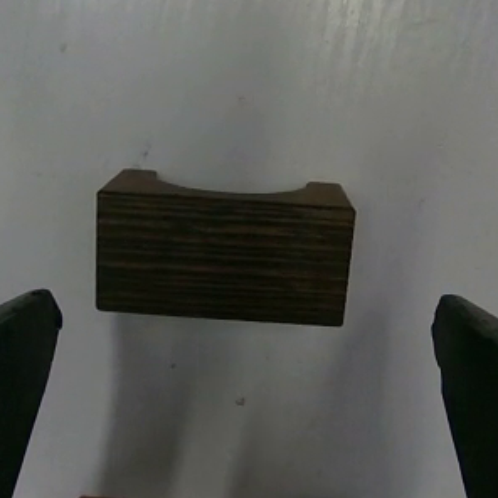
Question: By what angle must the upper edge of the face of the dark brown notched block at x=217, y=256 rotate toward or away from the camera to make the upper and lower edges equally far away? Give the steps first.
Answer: Normal (right, down, forward): (-0.02, 0.26, -0.97)
Result: turn it away from the camera by 15°

